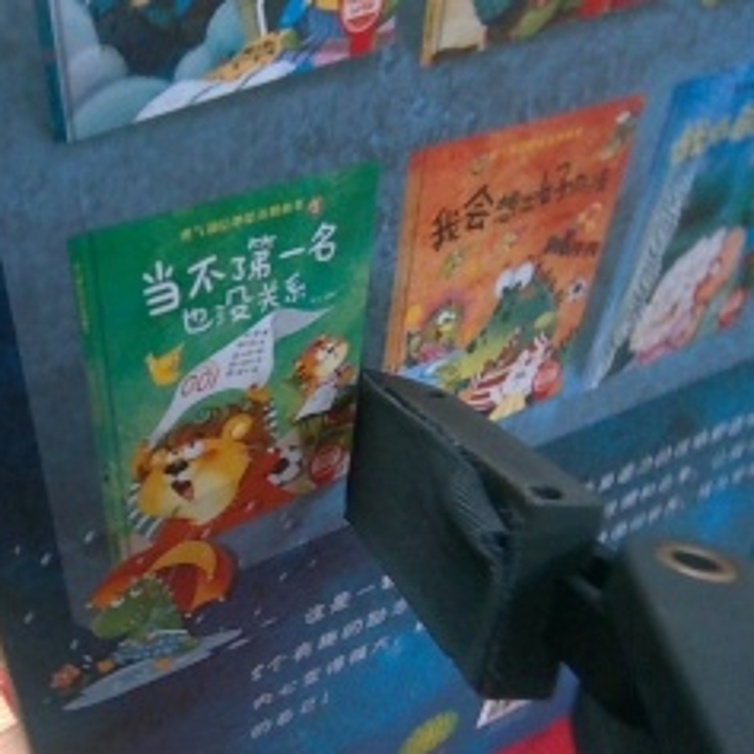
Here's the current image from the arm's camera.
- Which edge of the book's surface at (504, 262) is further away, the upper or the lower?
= lower
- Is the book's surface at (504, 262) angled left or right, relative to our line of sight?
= right
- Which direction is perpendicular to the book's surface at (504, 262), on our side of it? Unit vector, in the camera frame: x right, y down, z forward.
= (0.66, 0.41, -0.62)
